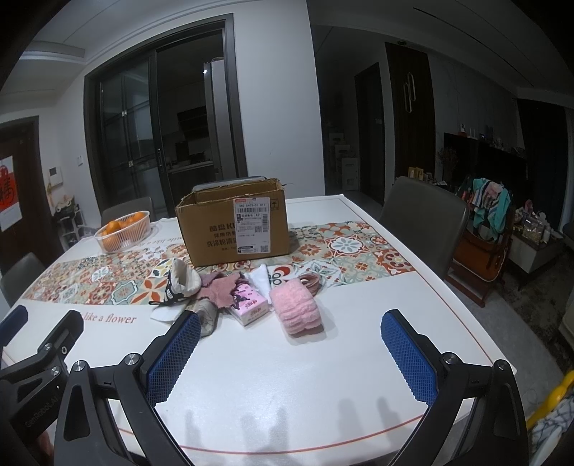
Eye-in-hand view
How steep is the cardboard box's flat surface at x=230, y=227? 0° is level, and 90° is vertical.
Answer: 90 deg
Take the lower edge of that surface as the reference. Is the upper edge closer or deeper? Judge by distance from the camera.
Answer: closer
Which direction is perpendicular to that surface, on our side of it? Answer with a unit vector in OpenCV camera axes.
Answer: (0.13, 0.42, -0.90)
